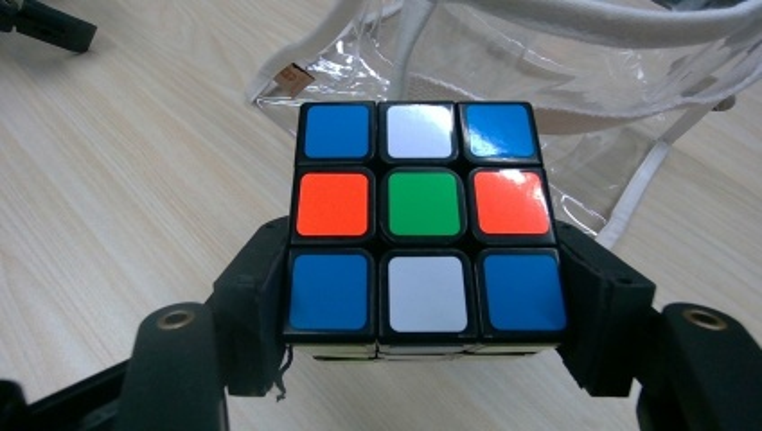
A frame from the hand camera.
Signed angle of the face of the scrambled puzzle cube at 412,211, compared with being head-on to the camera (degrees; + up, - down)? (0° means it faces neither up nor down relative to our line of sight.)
23
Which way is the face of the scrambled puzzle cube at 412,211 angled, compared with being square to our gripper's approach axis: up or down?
up
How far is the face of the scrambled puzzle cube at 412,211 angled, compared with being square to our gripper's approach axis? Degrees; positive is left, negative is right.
2
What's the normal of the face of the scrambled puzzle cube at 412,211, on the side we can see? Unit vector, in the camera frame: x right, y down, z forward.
(-0.02, -0.37, -0.93)
